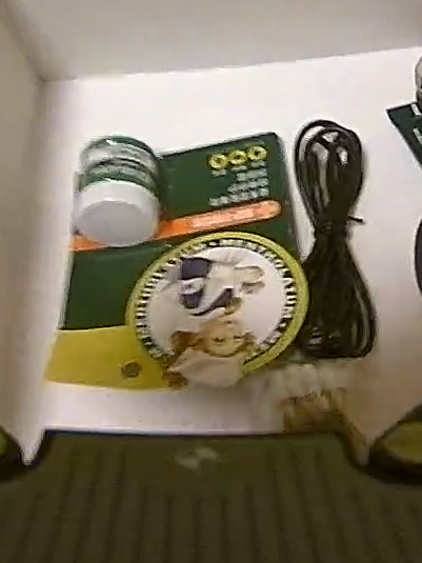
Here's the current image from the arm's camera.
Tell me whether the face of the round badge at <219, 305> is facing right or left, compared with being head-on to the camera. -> left
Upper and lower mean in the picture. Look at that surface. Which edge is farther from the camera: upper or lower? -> upper
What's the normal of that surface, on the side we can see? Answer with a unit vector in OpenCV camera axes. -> (-0.25, -0.56, -0.79)
